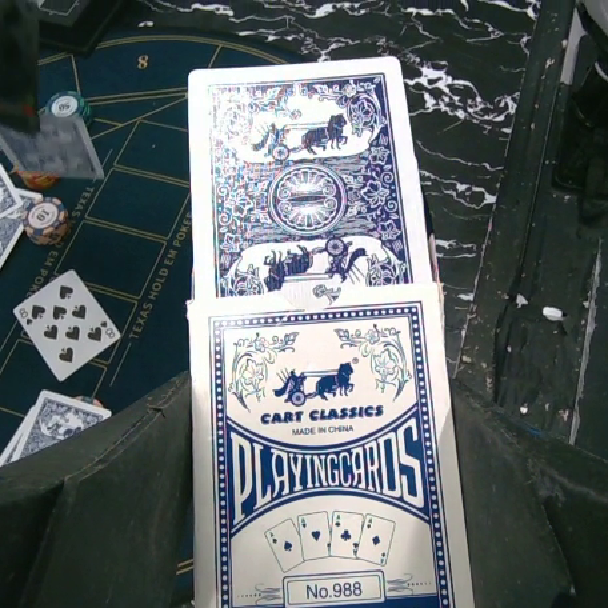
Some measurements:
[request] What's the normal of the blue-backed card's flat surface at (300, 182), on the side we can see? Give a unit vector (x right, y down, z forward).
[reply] [-0.06, -0.30, -0.95]
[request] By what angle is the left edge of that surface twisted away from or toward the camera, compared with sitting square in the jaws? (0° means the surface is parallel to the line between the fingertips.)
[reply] 1 degree away
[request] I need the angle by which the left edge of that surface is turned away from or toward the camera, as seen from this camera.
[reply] 4 degrees away
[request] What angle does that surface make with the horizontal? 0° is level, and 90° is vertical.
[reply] 6 degrees
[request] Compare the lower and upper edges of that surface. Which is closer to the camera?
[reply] Lower
